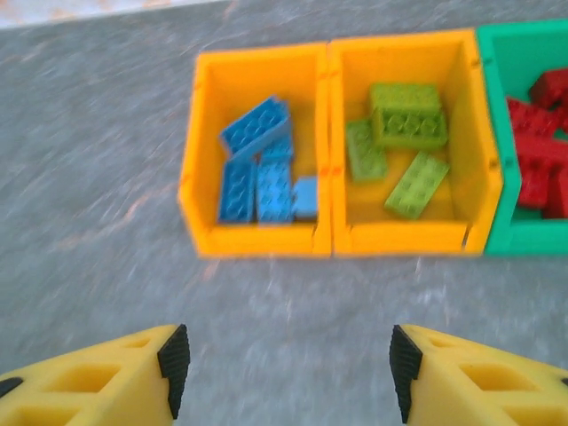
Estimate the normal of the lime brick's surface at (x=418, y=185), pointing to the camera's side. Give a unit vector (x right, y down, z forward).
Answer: [-0.15, -0.28, -0.95]
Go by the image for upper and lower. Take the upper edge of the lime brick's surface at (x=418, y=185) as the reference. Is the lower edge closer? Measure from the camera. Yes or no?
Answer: Yes
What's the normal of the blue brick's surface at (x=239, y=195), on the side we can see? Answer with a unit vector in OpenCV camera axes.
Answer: [-0.06, -0.32, -0.95]
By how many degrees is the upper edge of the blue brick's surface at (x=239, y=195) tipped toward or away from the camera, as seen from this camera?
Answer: 22° away from the camera
